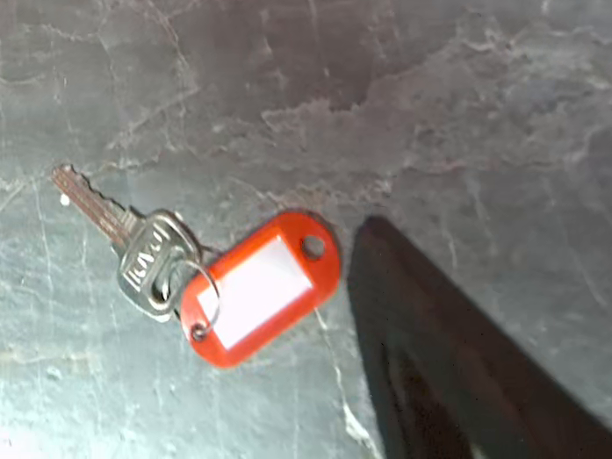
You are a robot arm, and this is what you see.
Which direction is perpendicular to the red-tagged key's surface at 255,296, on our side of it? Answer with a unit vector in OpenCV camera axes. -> x=-0.03, y=0.07, z=-1.00
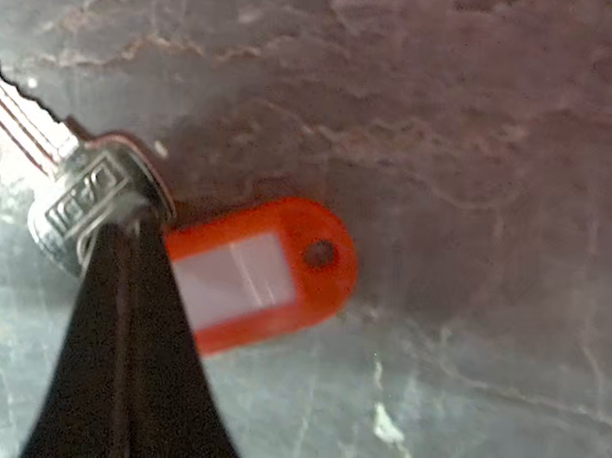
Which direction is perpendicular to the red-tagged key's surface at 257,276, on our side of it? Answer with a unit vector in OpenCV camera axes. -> x=0.20, y=0.47, z=-0.86
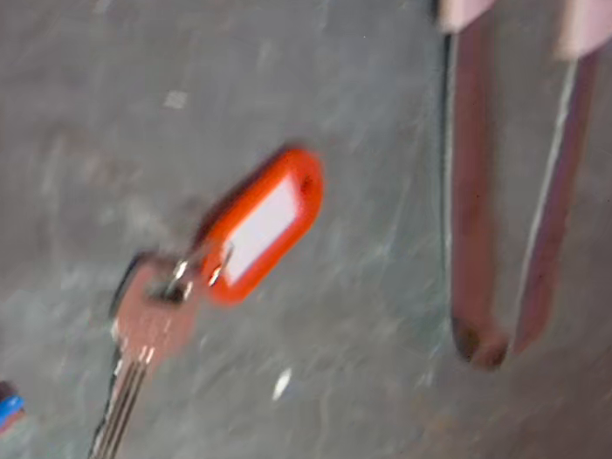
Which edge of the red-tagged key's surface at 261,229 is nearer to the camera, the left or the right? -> the left edge
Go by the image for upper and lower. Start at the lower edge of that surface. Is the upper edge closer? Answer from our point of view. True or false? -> true
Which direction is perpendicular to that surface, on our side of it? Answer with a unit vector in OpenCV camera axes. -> x=0.88, y=0.19, z=-0.43
